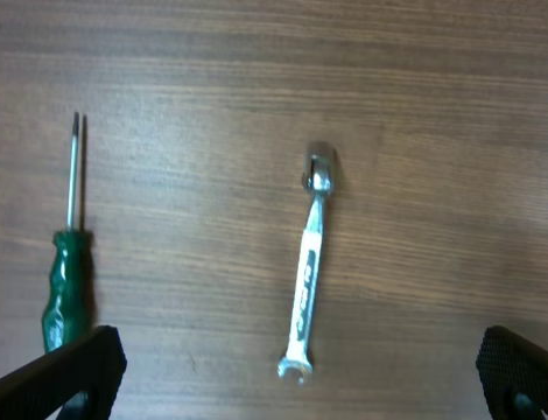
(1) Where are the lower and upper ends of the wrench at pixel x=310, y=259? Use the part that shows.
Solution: x=293, y=383 and x=325, y=143
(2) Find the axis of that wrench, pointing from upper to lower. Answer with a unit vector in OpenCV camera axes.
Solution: x=-0.09, y=0.94, z=0.32
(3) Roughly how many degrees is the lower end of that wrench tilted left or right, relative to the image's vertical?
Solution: left by 8°
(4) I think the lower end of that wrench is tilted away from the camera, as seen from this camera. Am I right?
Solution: yes
